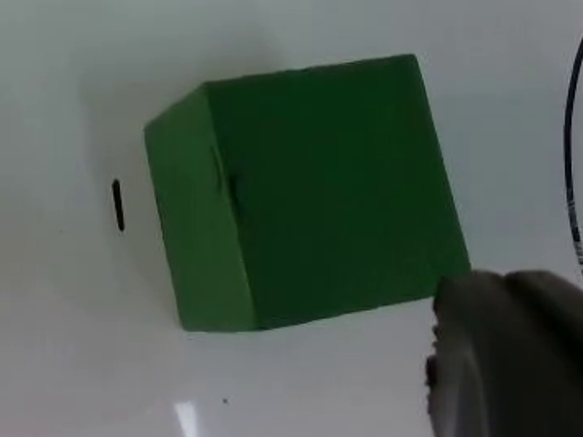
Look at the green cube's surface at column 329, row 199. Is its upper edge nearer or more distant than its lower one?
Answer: More distant.
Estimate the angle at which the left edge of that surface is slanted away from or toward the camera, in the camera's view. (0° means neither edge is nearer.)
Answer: 23 degrees toward.
